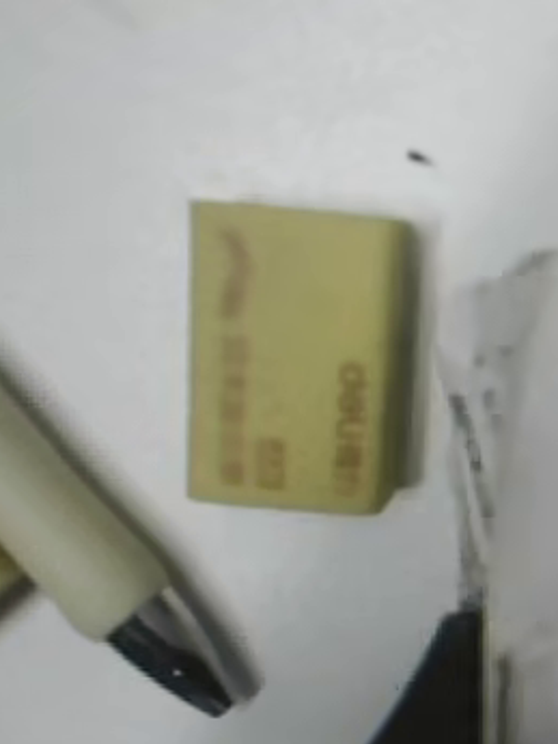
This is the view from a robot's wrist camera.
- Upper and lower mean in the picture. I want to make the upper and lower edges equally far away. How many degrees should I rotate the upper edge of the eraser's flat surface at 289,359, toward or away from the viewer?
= turn it 10 degrees away from the viewer
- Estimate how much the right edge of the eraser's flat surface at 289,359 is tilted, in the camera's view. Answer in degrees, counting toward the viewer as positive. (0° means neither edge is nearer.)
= 13
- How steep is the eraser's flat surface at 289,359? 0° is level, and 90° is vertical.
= 2 degrees
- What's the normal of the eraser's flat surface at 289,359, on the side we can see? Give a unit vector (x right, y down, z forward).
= [-0.23, 0.18, -0.96]
